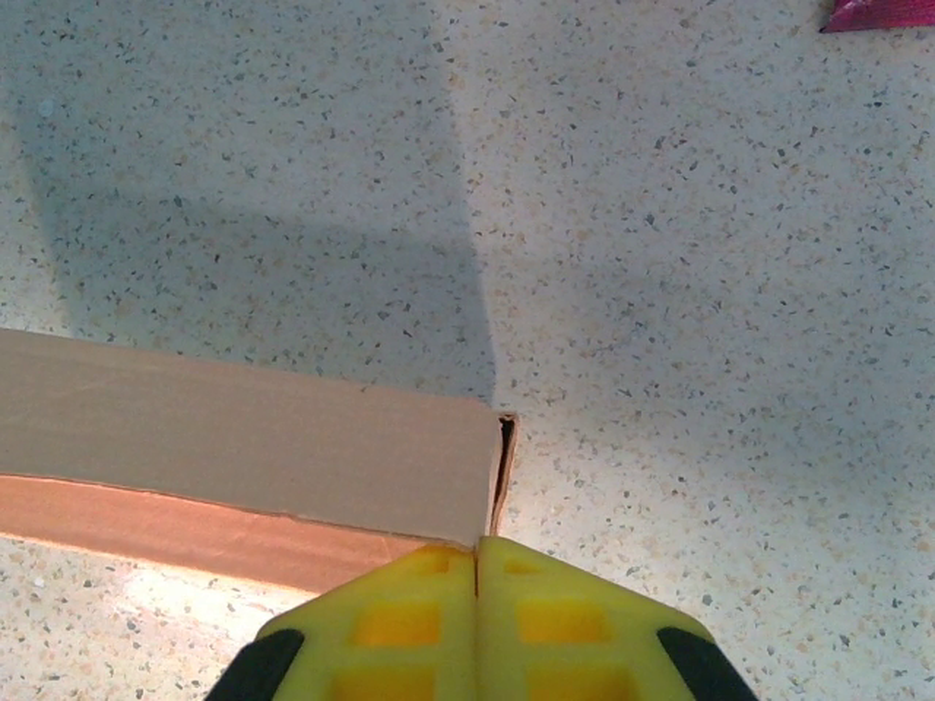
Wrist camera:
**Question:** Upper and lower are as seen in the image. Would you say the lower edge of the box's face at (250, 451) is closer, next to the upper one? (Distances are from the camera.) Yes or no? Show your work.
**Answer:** Normal (right, down, forward): (0.03, -0.73, -0.69)
Result: yes

